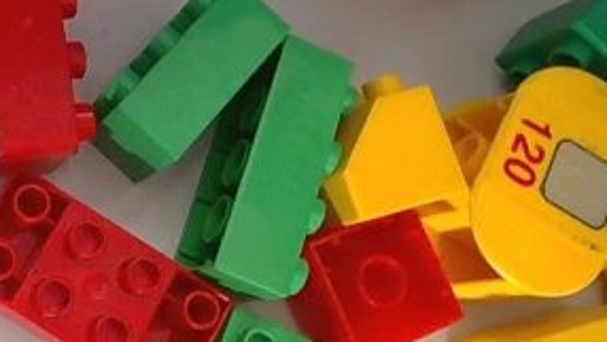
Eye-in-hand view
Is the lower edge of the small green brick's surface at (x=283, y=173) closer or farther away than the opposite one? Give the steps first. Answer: Normal (right, down, forward): [0.47, -0.21, -0.86]
Result: Closer
